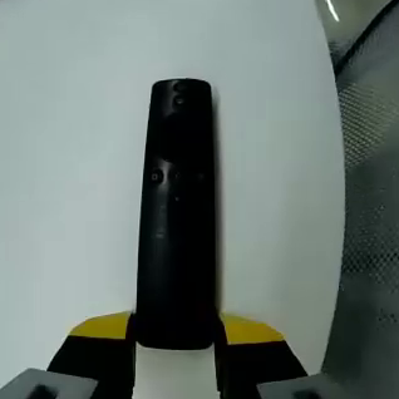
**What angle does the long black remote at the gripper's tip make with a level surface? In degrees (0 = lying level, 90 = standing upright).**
6 deg

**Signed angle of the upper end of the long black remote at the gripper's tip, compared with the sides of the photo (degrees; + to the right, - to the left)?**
3

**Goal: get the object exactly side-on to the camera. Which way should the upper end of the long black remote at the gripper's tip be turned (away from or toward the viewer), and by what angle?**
turn it toward the viewer by 10 deg

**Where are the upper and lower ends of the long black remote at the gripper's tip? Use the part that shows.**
x=184, y=79 and x=171, y=349

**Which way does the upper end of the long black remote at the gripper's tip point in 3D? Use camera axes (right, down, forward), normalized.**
x=0.03, y=-0.98, z=0.19

